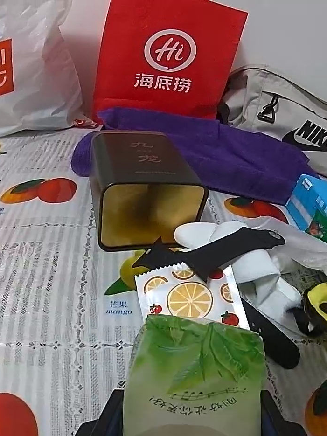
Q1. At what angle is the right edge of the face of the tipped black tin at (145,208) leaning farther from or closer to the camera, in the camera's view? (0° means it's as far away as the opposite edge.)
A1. Farther by 15 degrees.

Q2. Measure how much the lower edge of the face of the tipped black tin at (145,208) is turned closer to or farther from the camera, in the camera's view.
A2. Farther by 34 degrees.

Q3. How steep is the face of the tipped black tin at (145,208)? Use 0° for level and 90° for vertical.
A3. 90 degrees.

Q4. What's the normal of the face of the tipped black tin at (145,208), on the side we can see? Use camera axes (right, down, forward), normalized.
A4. [0.25, 0.58, -0.78]

